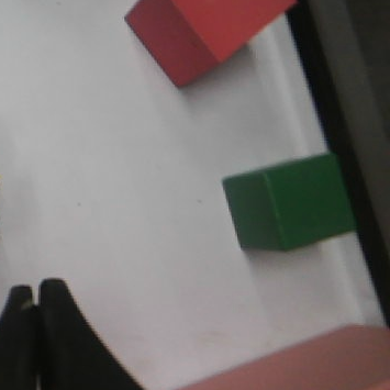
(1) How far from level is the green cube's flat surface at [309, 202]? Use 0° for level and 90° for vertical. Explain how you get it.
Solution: Normal (right, down, forward): x=0.38, y=-0.02, z=-0.92
Up: x=0.42, y=-0.01, z=-0.91
Result: 3 deg
